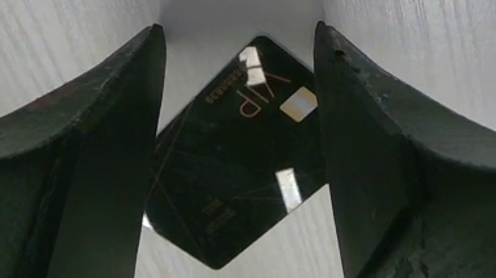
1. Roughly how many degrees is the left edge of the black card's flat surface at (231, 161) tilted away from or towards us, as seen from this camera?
5 deg away from us
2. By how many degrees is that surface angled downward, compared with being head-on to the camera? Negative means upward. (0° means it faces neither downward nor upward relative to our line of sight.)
41
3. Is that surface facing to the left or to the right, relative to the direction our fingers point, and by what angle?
3 deg to the left
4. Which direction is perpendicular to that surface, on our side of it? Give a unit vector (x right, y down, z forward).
x=-0.04, y=0.62, z=-0.78
